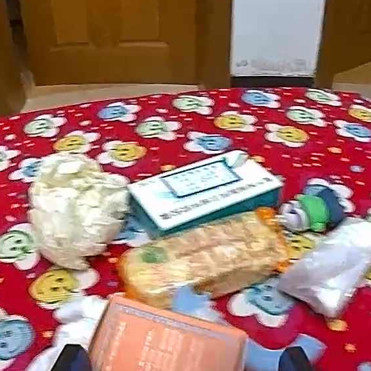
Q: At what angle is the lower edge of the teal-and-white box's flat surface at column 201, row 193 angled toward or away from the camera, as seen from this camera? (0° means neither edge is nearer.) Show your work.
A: Normal (right, down, forward): [0.00, -0.80, -0.60]
Result: toward by 52 degrees
